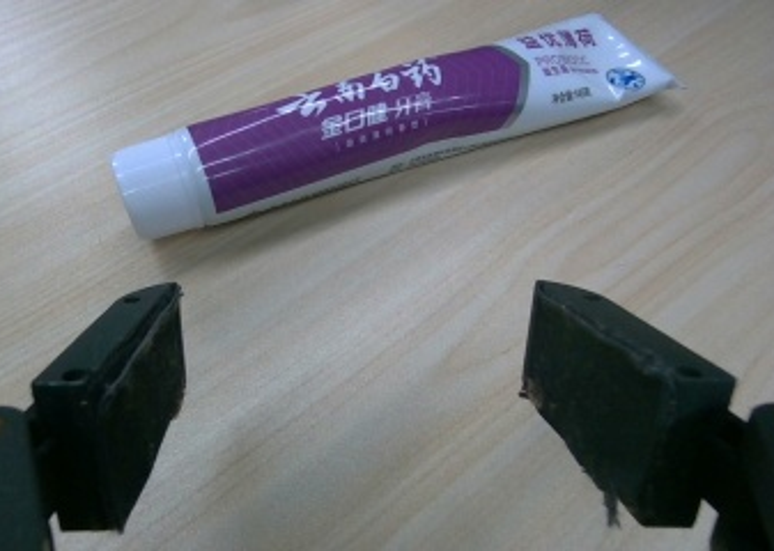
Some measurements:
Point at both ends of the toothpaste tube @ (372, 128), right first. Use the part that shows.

(671, 43) and (124, 199)

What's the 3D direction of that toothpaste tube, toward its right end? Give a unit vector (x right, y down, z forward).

[0.87, -0.33, 0.37]

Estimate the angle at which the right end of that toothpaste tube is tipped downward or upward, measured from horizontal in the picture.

16 deg up

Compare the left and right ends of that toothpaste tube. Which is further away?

right

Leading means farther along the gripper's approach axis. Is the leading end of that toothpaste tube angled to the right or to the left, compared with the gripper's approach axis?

right

